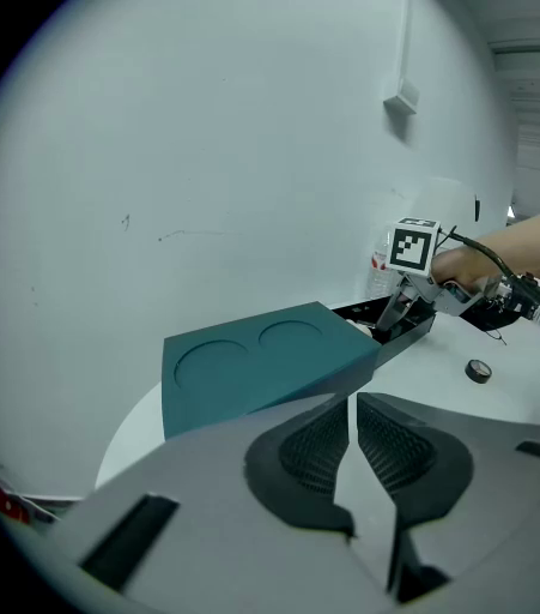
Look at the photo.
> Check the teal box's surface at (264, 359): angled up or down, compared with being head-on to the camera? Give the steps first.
Normal (right, down, forward): [-0.05, -0.89, -0.45]
Result: up
